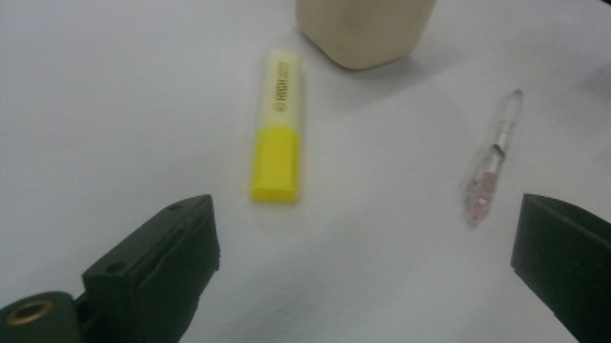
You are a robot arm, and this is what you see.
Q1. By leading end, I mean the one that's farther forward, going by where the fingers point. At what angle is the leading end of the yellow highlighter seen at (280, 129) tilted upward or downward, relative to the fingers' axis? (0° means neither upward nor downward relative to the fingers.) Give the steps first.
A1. Ends: upper (286, 51); lower (273, 202)
Axis, lower to upper (right, down, forward): (0.02, -0.79, 0.62)
Fingers: (0.08, -0.25, 0.96)
Result: 37 degrees upward.

